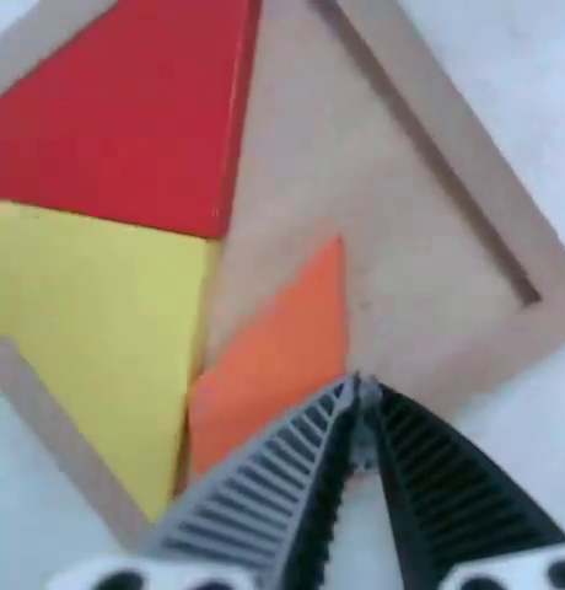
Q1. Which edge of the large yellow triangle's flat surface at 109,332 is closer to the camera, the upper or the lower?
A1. Upper.

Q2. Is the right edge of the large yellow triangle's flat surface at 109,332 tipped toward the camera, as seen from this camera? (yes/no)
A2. Yes.

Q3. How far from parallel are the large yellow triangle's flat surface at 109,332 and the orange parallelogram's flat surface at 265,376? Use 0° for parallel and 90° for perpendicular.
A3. 10 degrees.

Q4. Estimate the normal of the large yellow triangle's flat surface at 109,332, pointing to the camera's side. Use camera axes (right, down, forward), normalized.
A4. (-0.21, 0.13, -0.97)

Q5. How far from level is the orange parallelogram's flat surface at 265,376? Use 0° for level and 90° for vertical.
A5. 9 degrees.

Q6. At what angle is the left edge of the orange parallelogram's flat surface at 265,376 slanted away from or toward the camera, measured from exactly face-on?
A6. Away by 15 degrees.

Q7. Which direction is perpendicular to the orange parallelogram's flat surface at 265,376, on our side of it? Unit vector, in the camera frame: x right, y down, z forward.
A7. (-0.23, -0.04, -0.97)

